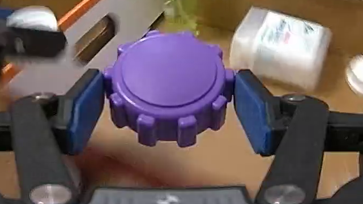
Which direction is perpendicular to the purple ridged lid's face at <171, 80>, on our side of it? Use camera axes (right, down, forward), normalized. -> [0.02, -0.56, -0.83]
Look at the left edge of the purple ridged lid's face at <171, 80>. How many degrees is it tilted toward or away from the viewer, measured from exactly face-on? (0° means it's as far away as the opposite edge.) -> 0°
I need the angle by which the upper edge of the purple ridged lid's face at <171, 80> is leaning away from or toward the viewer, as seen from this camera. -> 37° away
